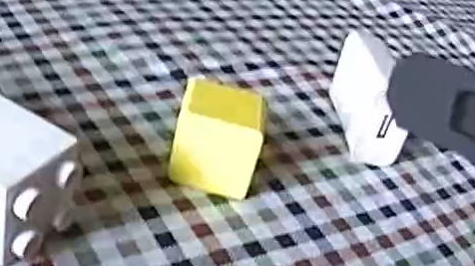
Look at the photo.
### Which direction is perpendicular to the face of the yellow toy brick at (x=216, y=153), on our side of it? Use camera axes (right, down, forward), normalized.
(-0.08, 0.52, -0.85)

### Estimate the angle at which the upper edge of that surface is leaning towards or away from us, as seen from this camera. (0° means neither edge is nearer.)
towards us by 33 degrees

